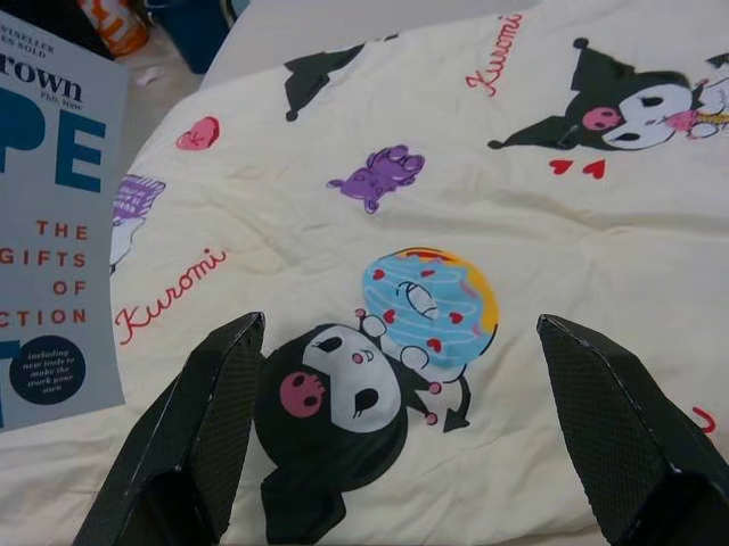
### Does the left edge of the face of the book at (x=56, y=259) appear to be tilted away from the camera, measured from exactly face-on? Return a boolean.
false

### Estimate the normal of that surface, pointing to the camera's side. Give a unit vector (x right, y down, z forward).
[0.82, -0.03, -0.58]

